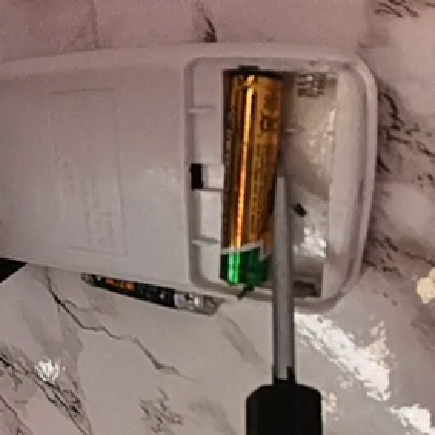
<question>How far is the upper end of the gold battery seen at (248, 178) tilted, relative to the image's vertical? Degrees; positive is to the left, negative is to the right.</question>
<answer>-1</answer>
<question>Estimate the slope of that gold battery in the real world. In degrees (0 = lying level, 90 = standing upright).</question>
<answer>0°.</answer>
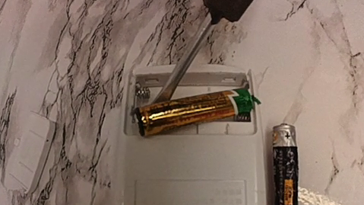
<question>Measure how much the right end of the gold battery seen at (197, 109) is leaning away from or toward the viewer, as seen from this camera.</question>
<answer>Away by 11°.</answer>
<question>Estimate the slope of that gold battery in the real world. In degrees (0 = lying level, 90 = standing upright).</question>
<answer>21°.</answer>
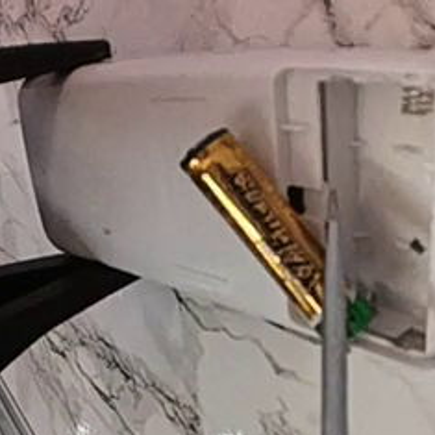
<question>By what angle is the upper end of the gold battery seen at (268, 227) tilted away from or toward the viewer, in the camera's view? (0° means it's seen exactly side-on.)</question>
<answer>Toward by 7°.</answer>
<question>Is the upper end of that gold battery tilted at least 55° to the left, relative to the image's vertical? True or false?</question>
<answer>False.</answer>
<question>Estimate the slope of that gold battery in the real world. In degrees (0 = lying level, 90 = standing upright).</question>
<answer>27°.</answer>
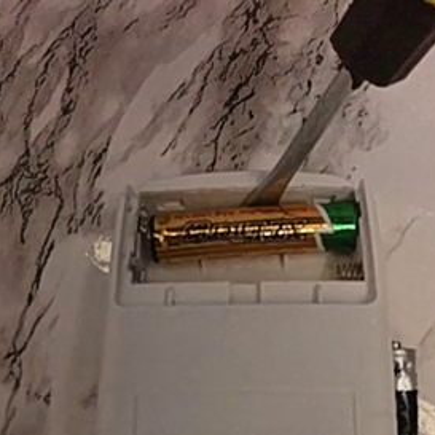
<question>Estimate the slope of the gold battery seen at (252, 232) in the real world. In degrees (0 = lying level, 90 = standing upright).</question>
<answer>6°.</answer>
